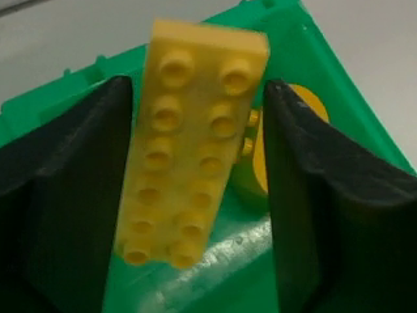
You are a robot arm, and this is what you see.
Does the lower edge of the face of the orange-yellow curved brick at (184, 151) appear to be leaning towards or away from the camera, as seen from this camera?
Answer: Away
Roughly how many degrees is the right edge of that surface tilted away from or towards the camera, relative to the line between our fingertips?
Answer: Away by 4°
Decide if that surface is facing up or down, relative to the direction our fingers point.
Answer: Up
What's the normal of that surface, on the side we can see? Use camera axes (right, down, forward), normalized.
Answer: (0.05, 0.64, -0.77)
